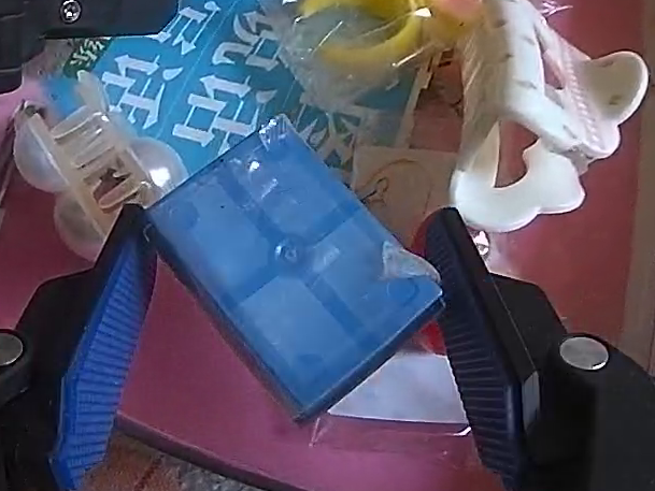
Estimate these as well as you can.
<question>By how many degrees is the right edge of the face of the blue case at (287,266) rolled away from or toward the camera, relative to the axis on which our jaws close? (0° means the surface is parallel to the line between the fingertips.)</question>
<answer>2° toward the camera</answer>
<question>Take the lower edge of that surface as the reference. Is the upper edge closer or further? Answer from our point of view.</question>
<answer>further</answer>
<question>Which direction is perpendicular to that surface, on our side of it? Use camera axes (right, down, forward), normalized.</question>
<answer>[0.03, -0.29, -0.96]</answer>
